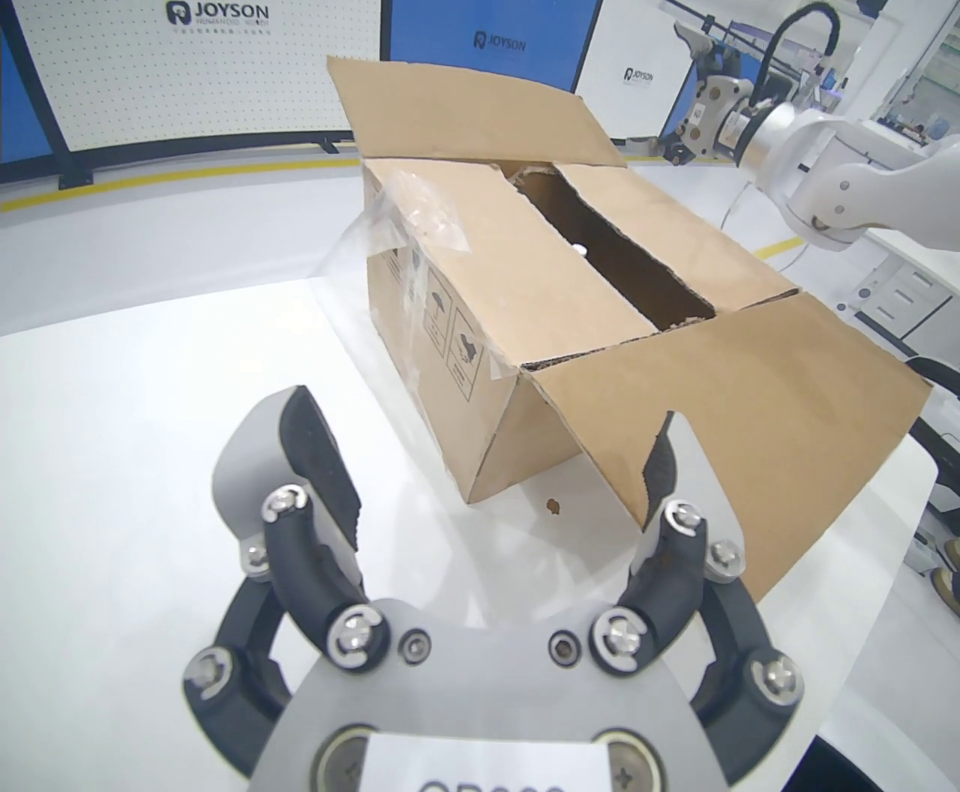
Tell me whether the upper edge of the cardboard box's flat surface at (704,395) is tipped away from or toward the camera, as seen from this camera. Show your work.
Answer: Normal (right, down, forward): (0.17, -0.59, -0.79)
Result: Away.
